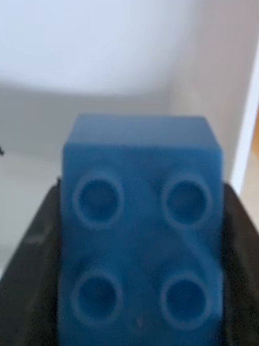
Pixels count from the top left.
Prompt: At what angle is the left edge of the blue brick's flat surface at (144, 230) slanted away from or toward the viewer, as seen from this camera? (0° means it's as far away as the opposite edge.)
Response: Toward the viewer by 2 degrees.

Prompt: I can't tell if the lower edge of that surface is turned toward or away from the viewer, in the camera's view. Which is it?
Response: Away from the viewer.

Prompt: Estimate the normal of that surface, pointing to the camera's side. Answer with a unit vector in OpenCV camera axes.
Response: (0.00, 0.25, -0.97)

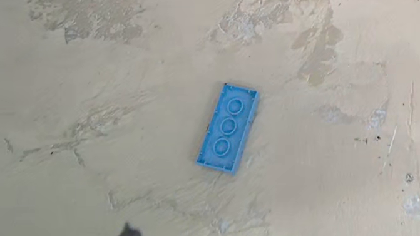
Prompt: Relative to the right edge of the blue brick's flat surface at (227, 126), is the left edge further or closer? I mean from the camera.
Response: Further.

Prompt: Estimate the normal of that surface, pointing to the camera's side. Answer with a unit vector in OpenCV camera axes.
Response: (-0.30, -0.29, -0.91)

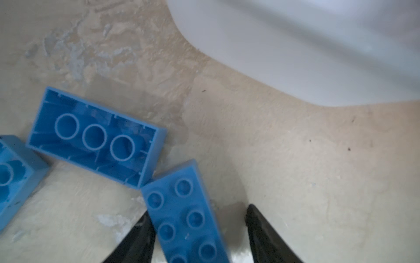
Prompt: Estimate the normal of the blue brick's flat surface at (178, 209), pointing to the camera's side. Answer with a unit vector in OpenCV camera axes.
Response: (0.06, -0.01, -1.00)

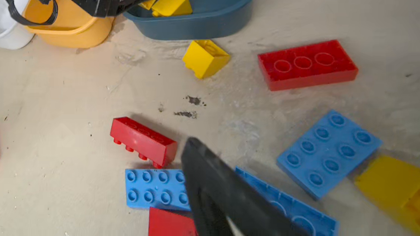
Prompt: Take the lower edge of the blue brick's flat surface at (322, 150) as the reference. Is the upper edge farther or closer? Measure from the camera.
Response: Farther.

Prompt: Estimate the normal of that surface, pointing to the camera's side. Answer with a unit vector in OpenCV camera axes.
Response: (-0.14, -0.39, -0.91)

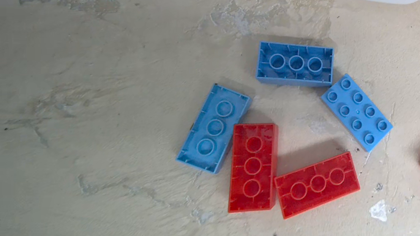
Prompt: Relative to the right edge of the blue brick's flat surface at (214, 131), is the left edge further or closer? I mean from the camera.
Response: Further.

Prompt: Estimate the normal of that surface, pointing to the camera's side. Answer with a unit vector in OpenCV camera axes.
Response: (-0.31, -0.09, -0.95)

